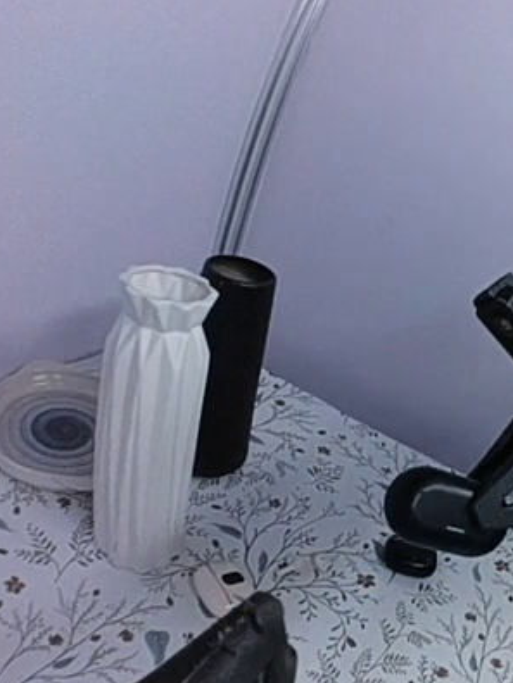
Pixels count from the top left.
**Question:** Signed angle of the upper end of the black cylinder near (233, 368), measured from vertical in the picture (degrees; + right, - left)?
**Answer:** 7

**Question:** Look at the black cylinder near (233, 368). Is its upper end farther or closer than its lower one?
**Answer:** closer

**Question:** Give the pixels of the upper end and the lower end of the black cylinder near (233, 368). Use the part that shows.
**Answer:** (250, 258) and (223, 478)

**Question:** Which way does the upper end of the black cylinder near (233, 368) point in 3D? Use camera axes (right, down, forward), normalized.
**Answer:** [0.14, -0.90, -0.41]

